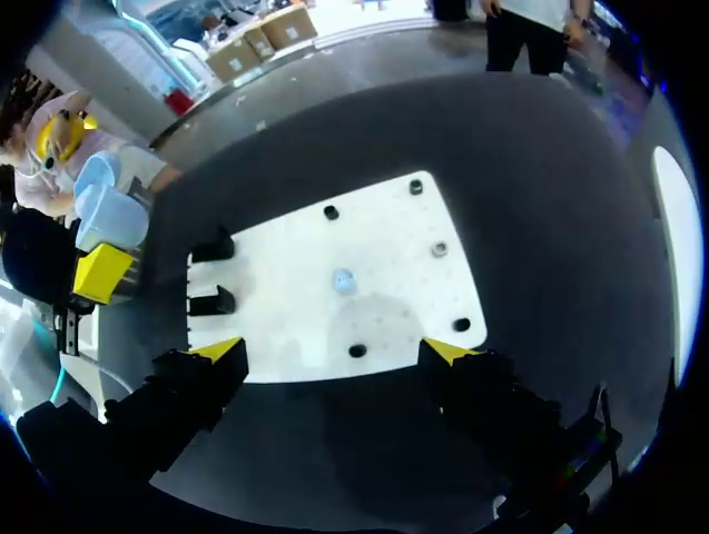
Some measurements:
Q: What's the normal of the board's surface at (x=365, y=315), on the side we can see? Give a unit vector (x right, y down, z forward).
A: x=-0.25, y=-0.26, z=-0.93
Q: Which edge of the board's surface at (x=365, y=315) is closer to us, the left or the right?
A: right
